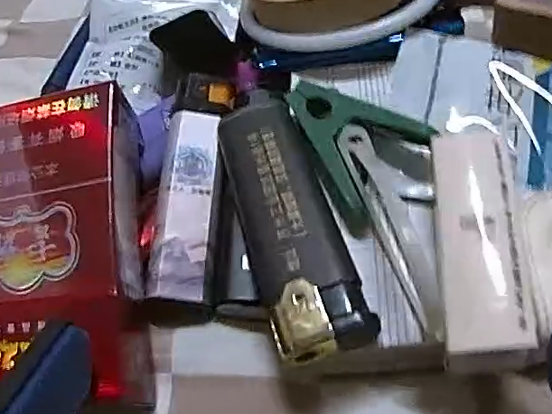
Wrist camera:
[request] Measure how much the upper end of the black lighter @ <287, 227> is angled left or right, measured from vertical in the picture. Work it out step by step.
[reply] Ends: upper <242, 97>; lower <334, 356>
Result: 20 degrees left
